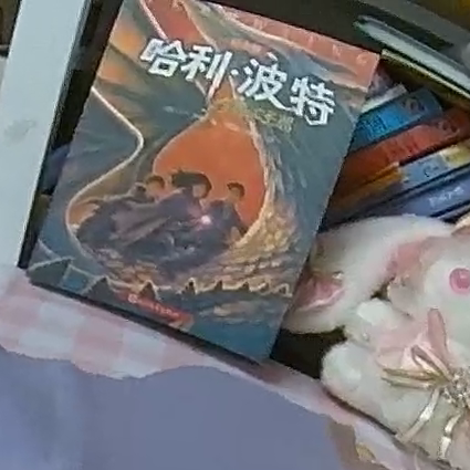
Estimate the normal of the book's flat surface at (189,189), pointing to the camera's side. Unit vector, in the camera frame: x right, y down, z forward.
x=-0.14, y=-0.17, z=-0.98

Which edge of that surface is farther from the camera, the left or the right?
Left

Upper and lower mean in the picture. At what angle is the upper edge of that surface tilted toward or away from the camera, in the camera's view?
Away by 13 deg

